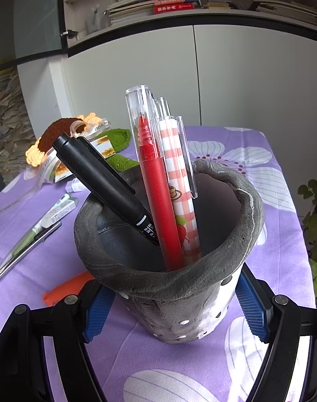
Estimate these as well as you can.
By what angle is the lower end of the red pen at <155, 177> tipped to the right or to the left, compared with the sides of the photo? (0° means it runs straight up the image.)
11° to the right
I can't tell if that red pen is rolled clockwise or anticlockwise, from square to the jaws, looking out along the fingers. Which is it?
anticlockwise
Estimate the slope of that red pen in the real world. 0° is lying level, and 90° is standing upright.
63°
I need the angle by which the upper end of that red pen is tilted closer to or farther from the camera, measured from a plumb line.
27° farther from the camera
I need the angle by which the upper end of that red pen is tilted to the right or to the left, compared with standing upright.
1° to the left
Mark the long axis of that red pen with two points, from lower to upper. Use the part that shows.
<175, 269> and <138, 85>
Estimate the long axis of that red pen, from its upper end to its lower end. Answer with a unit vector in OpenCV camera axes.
[0.20, 0.96, 0.20]
